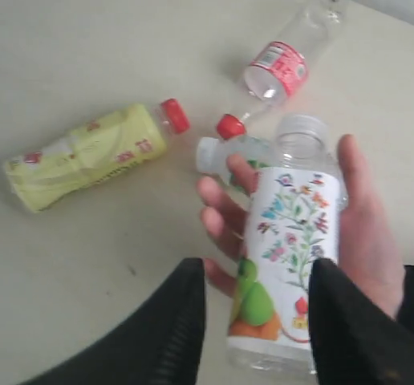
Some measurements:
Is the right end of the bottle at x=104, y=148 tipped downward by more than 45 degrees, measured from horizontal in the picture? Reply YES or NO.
NO
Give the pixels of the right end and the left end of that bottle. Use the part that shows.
x=183, y=111 and x=13, y=191
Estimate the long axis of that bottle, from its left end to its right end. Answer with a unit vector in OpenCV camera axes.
(0.88, -0.47, 0.08)
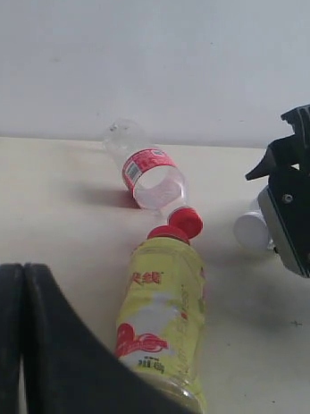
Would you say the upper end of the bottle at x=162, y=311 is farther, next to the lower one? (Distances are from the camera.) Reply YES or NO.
YES
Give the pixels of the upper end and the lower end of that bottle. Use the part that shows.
x=166, y=225 and x=158, y=407
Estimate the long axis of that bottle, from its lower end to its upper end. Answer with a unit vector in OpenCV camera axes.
(0.05, -0.51, 0.86)
